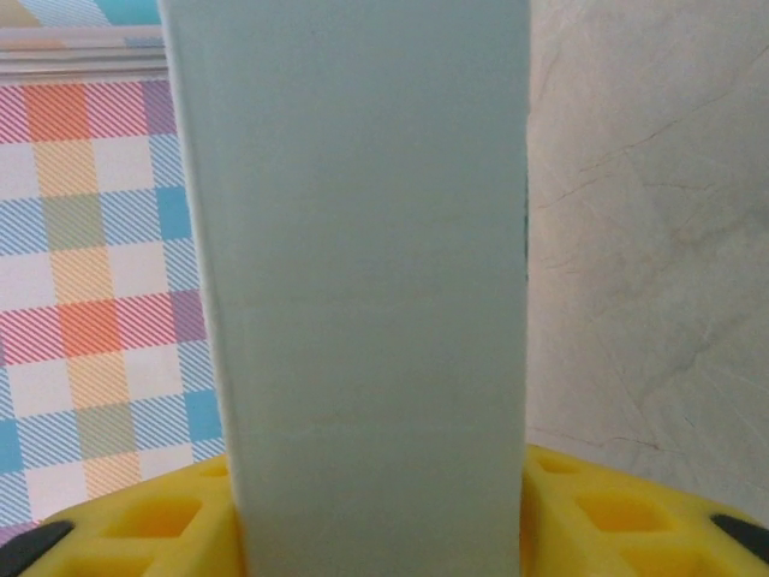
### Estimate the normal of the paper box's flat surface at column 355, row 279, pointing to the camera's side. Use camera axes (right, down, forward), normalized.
[0.02, 0.22, -0.98]

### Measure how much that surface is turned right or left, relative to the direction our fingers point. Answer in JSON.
{"direction": "right", "degrees": 1}

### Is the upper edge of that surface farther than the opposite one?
No.

